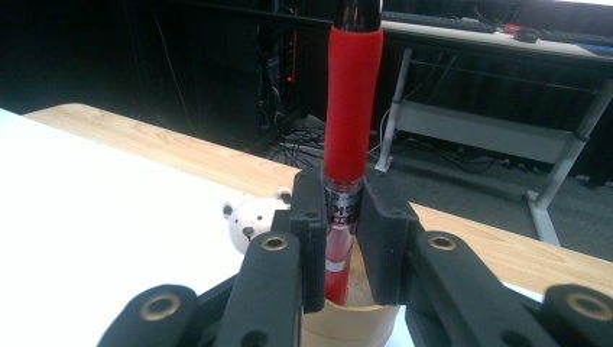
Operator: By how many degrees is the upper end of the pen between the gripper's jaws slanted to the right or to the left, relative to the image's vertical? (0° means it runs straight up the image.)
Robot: 4° right
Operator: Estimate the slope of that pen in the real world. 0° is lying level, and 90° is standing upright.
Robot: 83°
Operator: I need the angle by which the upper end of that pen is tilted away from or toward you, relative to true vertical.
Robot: 3° away
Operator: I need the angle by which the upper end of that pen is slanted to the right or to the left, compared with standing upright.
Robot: 6° left
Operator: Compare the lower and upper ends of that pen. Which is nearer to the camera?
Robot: upper
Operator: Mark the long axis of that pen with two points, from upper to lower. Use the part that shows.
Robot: column 357, row 0 and column 335, row 303
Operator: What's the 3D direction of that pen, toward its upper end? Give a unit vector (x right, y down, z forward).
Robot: (0.01, -0.89, -0.46)
